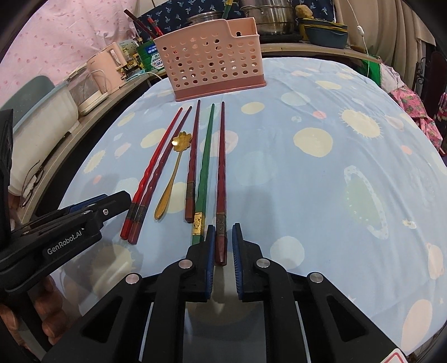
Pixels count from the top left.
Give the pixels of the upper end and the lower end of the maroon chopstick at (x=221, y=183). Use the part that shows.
(x=222, y=101) and (x=220, y=265)

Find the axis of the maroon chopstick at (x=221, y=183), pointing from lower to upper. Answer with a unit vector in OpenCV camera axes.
(0.00, -0.76, 0.65)

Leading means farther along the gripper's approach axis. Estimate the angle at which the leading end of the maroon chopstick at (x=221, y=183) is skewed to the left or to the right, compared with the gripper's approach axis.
0°.

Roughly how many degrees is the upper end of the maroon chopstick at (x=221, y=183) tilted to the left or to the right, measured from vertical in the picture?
To the right by 1°.

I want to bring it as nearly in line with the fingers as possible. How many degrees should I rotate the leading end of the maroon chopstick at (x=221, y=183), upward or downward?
Turn it downward by 37°.

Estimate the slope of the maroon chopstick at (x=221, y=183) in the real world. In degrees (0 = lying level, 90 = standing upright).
1°.

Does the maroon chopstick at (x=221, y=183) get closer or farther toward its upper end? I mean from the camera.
Farther.

